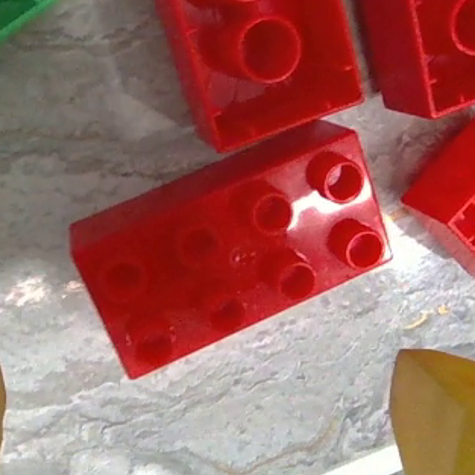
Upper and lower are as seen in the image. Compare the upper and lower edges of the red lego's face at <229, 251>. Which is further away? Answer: Lower.
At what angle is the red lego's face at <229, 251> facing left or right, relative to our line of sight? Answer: 18 degrees right.
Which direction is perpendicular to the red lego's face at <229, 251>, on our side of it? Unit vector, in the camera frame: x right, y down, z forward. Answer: [0.30, 0.31, -0.90]
